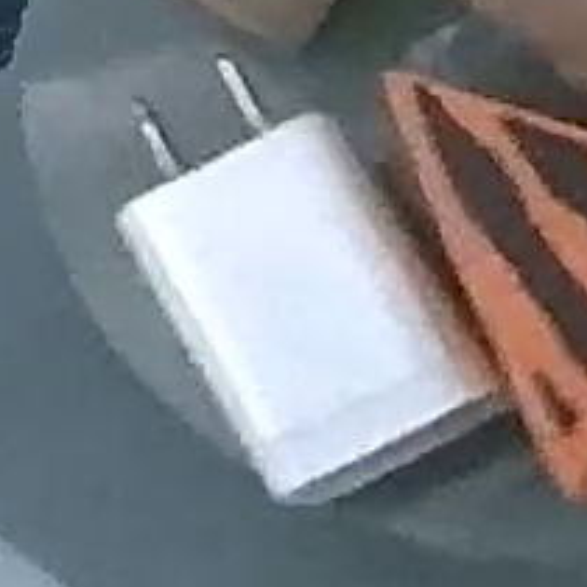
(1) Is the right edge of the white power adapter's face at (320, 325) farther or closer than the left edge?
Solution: Closer.
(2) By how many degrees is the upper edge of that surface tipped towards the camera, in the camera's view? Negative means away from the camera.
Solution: -6
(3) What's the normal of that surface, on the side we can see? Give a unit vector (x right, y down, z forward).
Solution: [-0.34, -0.12, -0.93]
